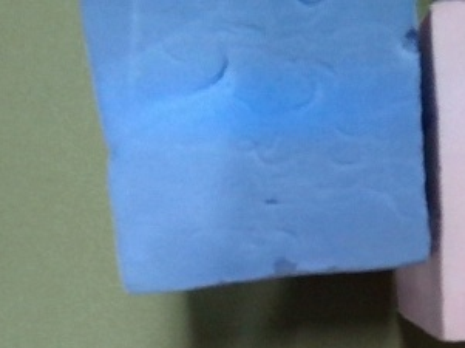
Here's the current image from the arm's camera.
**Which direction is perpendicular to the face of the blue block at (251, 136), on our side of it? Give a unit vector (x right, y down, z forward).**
(-0.13, -0.14, -0.98)

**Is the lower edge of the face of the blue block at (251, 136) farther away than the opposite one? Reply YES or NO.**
NO

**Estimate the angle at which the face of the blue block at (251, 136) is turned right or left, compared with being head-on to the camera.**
6 degrees left.

